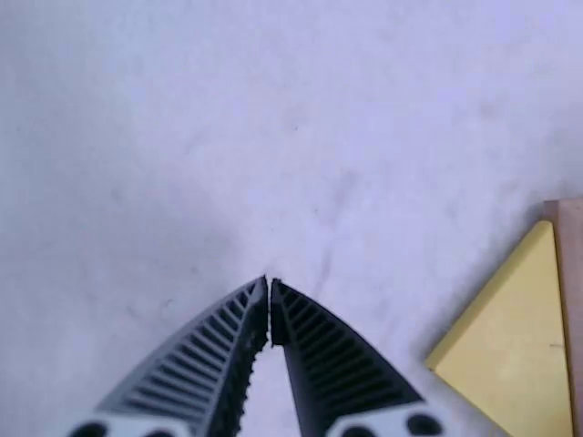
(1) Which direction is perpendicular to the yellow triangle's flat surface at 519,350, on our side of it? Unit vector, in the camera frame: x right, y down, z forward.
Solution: x=0.03, y=-0.01, z=-1.00
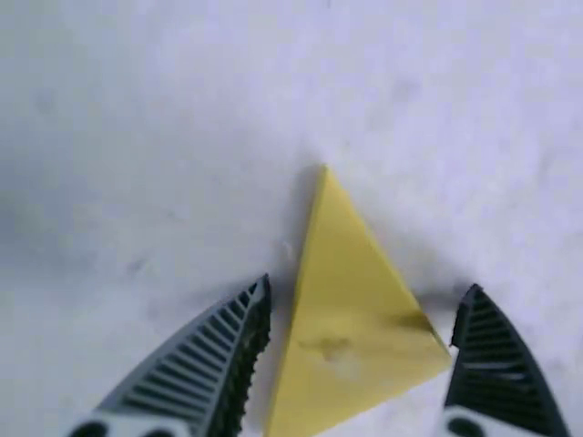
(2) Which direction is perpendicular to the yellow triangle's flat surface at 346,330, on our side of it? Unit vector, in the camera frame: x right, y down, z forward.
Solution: x=-0.03, y=0.32, z=-0.95
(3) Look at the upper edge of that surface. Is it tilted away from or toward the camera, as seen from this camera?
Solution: toward the camera
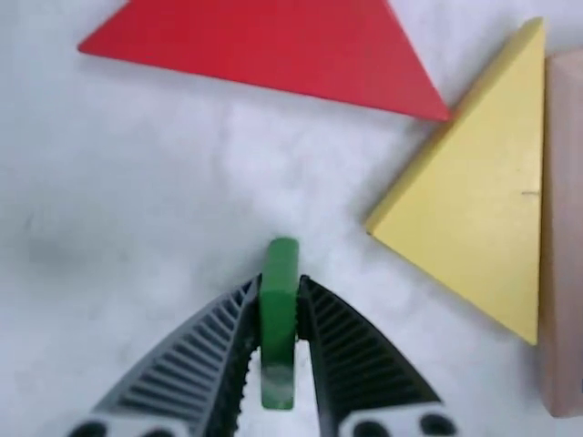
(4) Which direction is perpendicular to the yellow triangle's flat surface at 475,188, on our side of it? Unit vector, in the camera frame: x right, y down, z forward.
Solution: x=0.07, y=0.37, z=-0.93
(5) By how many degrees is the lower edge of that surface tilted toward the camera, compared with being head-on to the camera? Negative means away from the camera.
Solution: -20
